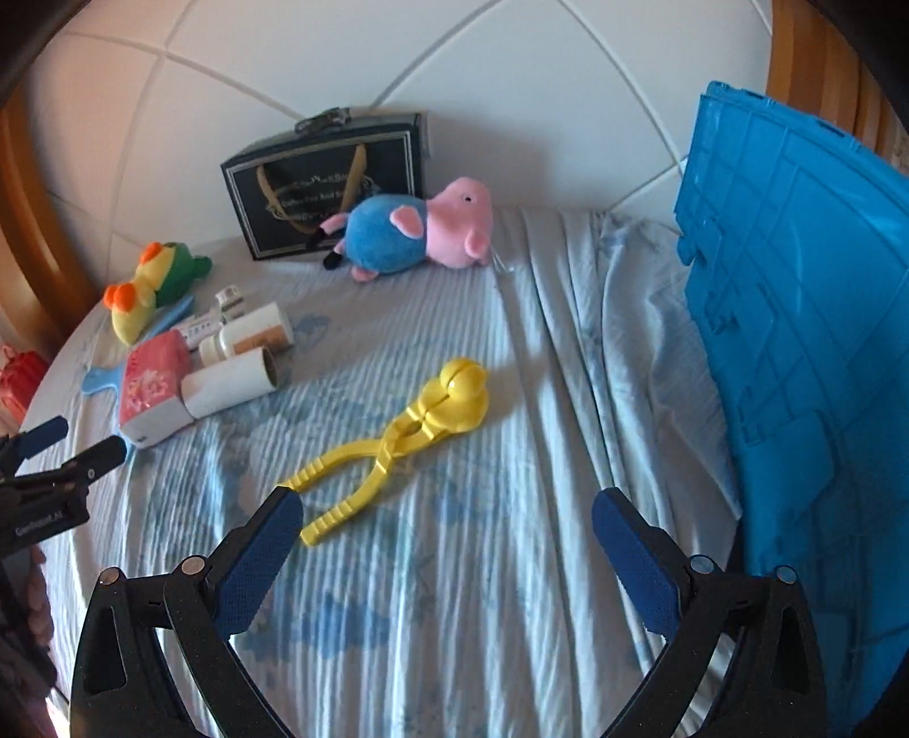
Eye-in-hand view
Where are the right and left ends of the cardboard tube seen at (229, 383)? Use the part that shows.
(275, 364) and (184, 404)

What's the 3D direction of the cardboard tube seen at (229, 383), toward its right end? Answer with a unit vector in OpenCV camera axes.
x=0.92, y=-0.33, z=0.21

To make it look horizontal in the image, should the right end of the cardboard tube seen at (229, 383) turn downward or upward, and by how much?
Turn it 23 degrees downward.

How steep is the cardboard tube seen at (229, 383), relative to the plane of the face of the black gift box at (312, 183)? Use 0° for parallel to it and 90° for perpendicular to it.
20 degrees.

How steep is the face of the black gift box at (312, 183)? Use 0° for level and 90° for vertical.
90 degrees.

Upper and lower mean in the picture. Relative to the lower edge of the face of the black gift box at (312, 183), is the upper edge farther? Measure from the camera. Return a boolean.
False

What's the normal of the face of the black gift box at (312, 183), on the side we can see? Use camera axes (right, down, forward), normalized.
x=0.05, y=0.78, z=-0.63

